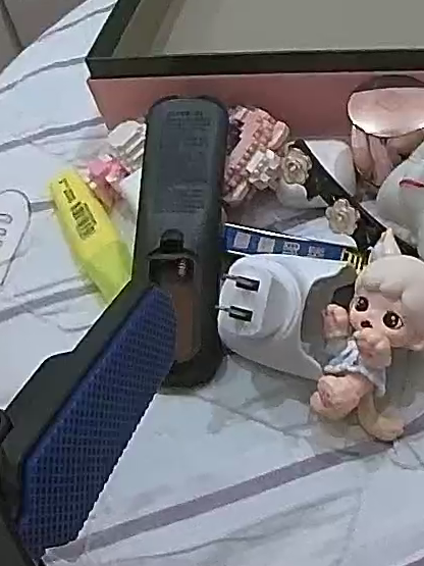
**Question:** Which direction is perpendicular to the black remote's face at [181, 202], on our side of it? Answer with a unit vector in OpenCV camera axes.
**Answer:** (-0.21, -0.32, -0.92)

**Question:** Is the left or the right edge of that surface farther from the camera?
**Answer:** Left

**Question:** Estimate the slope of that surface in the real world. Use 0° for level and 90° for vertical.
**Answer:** 13 deg

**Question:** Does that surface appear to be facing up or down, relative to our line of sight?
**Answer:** Up

